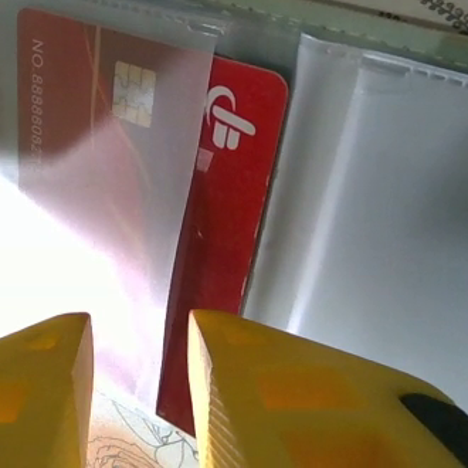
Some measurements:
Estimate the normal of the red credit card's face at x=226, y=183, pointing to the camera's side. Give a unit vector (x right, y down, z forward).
(-0.42, 0.46, -0.78)
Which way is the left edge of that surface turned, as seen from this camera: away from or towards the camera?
Away
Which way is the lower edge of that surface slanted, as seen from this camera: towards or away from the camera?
Away
